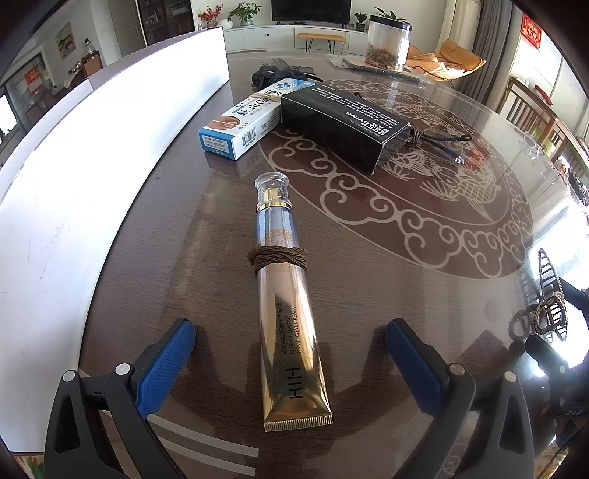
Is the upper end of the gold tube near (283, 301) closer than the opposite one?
No.

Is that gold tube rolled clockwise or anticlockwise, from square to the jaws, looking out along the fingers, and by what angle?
Anticlockwise by 8 deg.

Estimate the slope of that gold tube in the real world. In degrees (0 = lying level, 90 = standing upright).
5 deg.

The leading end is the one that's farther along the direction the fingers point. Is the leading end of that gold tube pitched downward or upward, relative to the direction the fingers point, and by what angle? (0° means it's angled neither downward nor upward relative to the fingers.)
Up by 53 deg.

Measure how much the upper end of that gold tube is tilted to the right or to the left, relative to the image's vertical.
Left by 6 deg.

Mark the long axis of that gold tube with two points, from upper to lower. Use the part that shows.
(271, 171) and (297, 429)

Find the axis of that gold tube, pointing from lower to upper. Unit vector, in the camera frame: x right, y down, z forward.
[-0.11, -0.90, 0.43]

